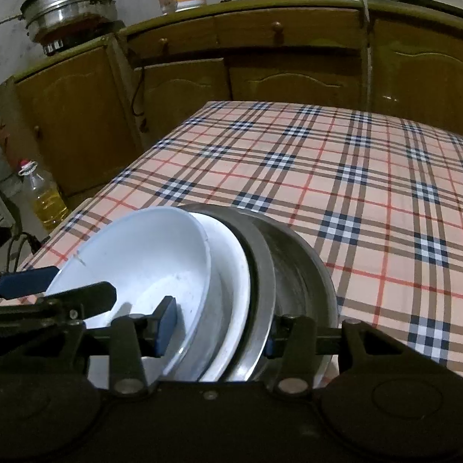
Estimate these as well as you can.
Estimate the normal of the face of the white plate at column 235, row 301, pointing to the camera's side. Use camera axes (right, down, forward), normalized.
[-0.54, -0.57, -0.62]
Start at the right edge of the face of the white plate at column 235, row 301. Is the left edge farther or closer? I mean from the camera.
Farther.
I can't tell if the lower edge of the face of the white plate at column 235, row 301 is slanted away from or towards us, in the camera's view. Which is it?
Towards us.
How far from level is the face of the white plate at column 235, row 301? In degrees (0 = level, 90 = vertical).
26°.
